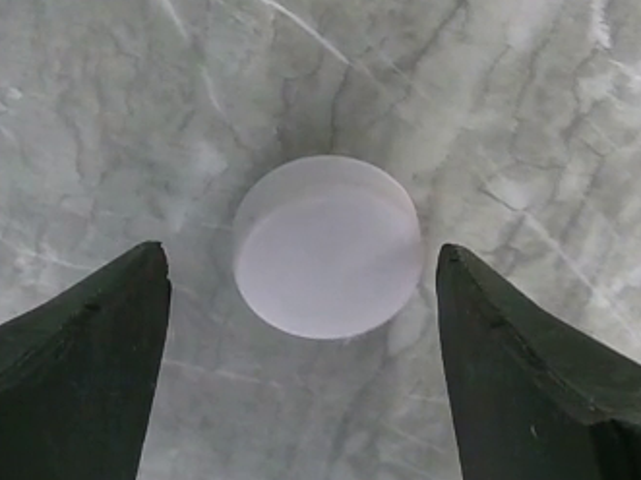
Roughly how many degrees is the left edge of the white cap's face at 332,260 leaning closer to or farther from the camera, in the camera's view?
closer to the camera by 4 deg

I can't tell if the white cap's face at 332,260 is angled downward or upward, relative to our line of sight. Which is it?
downward

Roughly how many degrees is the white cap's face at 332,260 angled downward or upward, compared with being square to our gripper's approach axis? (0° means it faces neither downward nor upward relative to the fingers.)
upward by 25 deg

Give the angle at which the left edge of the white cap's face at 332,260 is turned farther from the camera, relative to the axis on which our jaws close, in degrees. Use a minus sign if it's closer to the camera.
-3

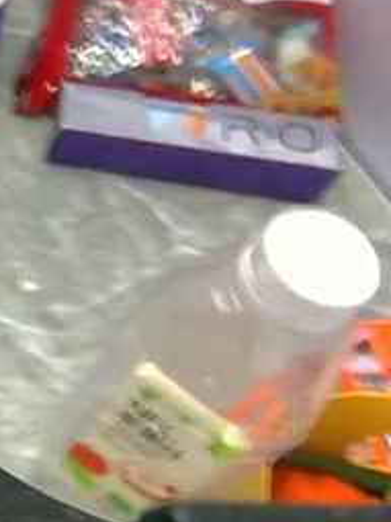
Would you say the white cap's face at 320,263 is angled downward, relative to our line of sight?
no

